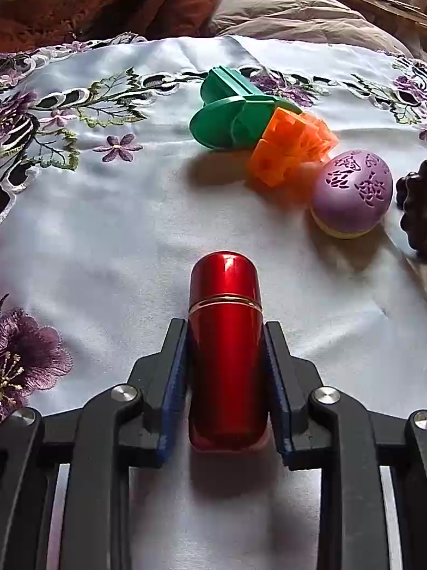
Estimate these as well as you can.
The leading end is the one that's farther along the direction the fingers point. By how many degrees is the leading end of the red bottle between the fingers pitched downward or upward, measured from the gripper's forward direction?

37 deg up

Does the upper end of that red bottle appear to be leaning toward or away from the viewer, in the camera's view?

away

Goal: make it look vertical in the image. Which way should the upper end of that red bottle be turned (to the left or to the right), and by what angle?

turn it 2 deg right

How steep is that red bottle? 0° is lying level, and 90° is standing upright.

0 deg

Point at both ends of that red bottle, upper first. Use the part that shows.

[222, 251] and [229, 451]

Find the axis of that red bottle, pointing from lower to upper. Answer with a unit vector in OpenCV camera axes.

(-0.01, -0.86, 0.51)

